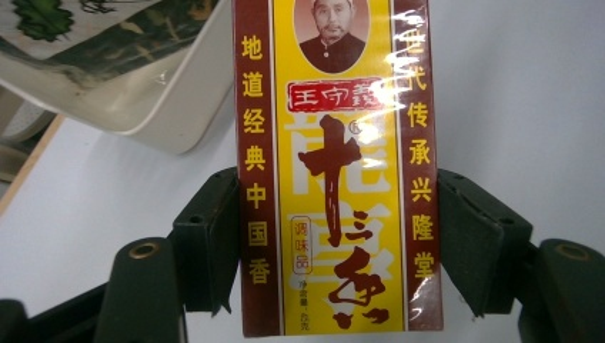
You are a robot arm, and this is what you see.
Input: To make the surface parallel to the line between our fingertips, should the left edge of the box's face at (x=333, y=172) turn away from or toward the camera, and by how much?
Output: turn it 1 degree toward the camera
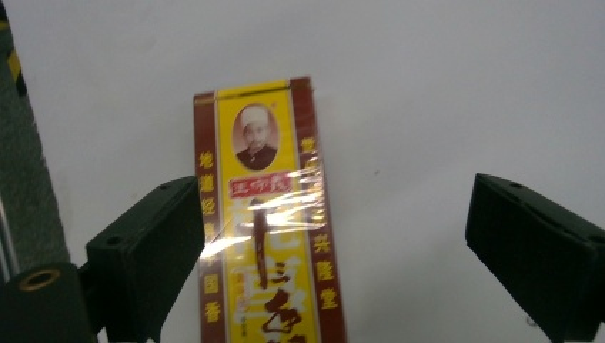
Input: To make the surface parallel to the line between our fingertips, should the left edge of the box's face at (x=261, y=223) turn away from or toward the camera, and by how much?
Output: turn it 5 degrees toward the camera
